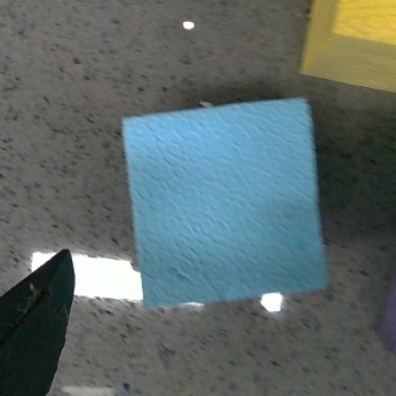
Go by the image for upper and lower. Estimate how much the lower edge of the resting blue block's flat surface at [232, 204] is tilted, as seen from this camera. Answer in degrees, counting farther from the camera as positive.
5
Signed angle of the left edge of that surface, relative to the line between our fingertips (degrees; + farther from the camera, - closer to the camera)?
2
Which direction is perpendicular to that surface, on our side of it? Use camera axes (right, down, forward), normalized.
[-0.07, 0.07, -0.99]
